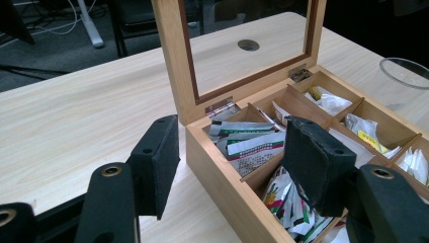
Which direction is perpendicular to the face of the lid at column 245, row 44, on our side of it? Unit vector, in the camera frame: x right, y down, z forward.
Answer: x=0.57, y=0.32, z=-0.75
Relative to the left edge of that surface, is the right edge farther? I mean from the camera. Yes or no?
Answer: yes
